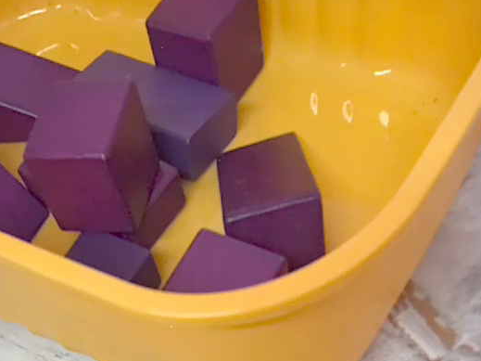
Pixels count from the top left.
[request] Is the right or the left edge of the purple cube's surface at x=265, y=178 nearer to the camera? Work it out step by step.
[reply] Normal (right, down, forward): (-0.17, -0.90, -0.40)
Result: right
